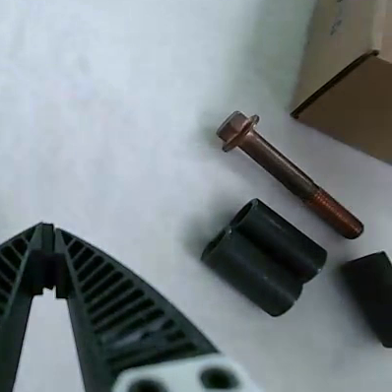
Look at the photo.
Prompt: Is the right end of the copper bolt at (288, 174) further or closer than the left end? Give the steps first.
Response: Ends: right (359, 236); left (225, 120)
Axis, left to right (right, down, forward): x=0.73, y=0.66, z=0.20
Result: Further.

